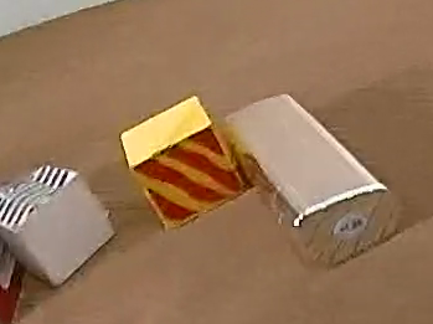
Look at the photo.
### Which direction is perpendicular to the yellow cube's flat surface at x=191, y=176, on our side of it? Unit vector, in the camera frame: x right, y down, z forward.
[0.15, 0.41, -0.90]

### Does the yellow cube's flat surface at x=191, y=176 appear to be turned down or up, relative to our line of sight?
down

